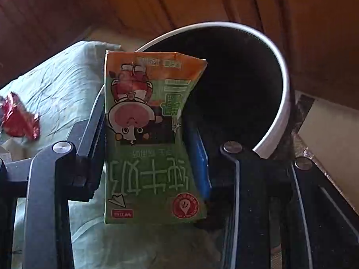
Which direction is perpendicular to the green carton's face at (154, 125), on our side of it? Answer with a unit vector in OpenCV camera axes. (0.16, 0.12, -0.98)
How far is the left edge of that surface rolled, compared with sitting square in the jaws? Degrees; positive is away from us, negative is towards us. -1
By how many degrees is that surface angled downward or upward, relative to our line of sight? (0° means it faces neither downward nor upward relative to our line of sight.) downward by 5°
